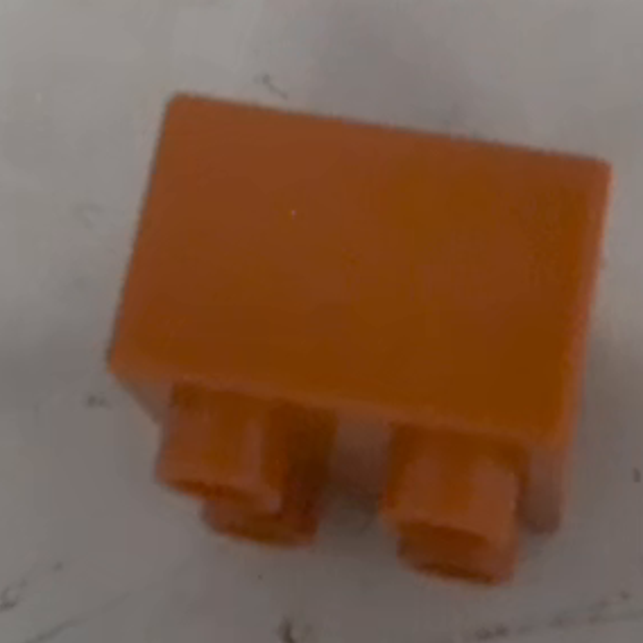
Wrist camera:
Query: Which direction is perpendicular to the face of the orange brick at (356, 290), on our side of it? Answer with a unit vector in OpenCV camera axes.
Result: [-0.14, -0.27, -0.95]
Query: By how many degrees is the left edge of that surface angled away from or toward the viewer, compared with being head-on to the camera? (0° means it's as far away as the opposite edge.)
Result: 7 degrees away from the viewer
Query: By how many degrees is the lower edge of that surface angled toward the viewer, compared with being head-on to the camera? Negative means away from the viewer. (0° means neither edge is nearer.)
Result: 17
